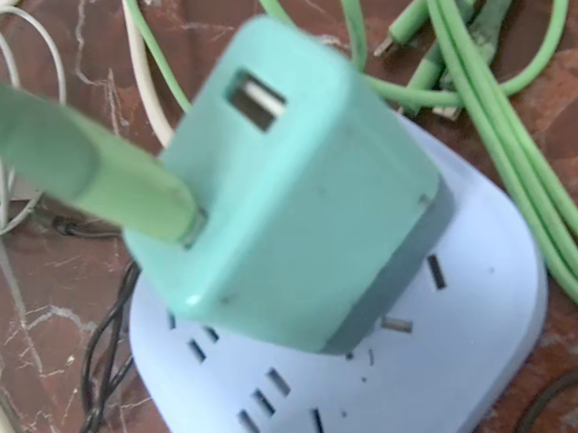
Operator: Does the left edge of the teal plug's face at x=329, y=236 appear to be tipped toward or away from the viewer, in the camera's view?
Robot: Toward.
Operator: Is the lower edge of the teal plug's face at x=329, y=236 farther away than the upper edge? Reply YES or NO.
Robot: YES
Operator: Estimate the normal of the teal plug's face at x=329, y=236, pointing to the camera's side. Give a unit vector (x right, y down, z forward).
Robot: [0.49, 0.53, -0.69]
